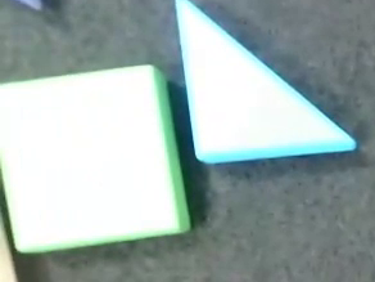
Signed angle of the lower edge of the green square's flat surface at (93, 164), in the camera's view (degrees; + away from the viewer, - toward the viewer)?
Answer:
-7
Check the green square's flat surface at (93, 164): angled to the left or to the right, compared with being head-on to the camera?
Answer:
To the left
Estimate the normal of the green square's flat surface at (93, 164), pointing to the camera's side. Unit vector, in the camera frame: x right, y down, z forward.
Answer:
x=-0.29, y=-0.15, z=-0.95
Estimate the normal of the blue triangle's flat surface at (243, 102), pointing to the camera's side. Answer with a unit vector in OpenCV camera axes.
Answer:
x=-0.28, y=-0.14, z=-0.95
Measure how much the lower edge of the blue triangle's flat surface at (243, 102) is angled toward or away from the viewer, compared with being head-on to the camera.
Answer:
Toward the viewer by 12 degrees
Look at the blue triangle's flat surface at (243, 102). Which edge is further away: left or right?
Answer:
The left edge
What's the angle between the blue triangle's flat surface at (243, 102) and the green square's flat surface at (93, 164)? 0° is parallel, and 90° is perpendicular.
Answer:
1 degree
